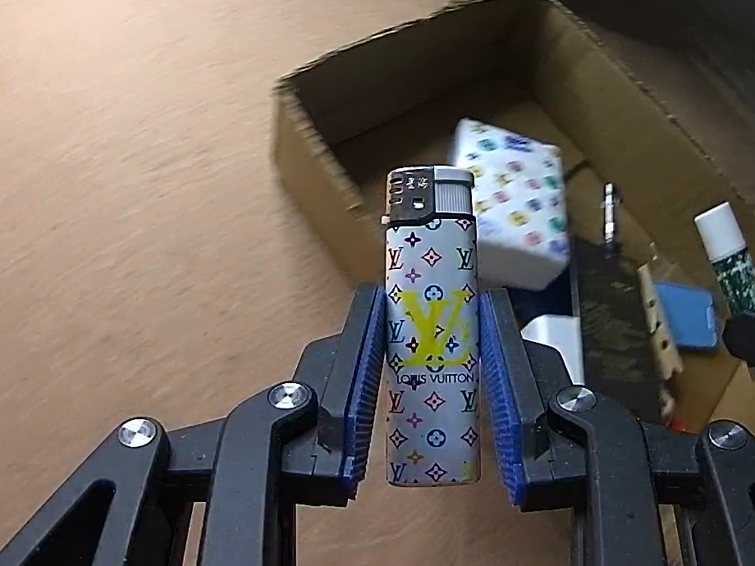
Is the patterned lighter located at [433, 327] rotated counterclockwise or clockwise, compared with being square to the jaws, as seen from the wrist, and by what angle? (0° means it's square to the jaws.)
Counterclockwise by 2 degrees.
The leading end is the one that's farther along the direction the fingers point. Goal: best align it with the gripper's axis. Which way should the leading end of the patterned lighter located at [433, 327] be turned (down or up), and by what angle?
Turn it down by 51 degrees.
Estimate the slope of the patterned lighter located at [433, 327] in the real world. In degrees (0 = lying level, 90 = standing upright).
9 degrees.
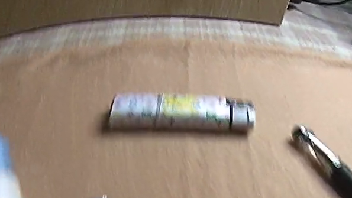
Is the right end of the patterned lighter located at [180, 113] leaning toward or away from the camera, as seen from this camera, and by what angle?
0 degrees.
